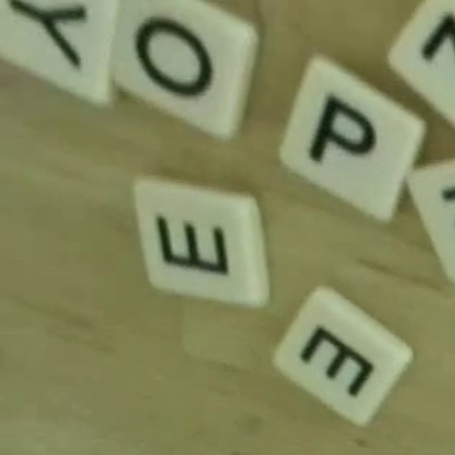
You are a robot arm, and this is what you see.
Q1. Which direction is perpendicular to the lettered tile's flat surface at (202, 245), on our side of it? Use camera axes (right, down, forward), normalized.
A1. (-0.54, 0.26, -0.80)

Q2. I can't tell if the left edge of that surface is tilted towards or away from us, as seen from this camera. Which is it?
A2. away from us

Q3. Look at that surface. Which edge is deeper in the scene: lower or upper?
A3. the lower edge

